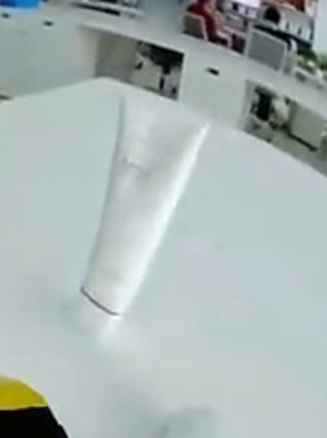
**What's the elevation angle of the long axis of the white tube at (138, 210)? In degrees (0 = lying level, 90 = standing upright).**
85°

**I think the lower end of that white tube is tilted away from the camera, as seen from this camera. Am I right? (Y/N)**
Y

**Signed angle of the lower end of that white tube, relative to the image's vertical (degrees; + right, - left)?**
-17

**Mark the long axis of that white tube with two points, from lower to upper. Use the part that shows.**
(102, 310) and (162, 108)

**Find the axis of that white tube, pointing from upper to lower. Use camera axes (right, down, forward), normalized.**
(-0.32, 0.86, 0.40)

